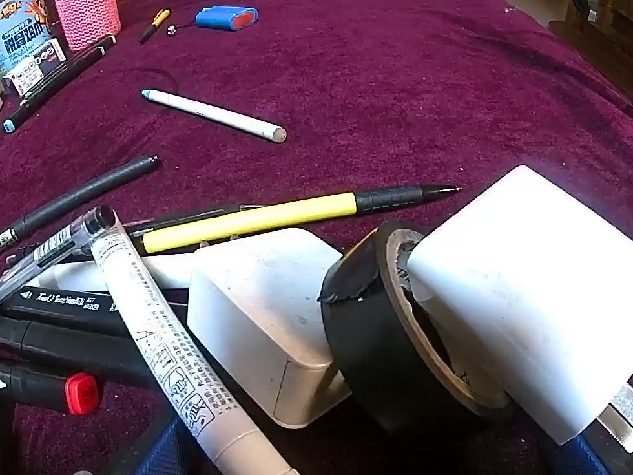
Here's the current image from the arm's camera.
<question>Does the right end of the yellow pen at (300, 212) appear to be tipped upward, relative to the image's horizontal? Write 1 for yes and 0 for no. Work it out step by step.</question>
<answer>Ends: right (460, 189); left (142, 244)
Result: 1</answer>
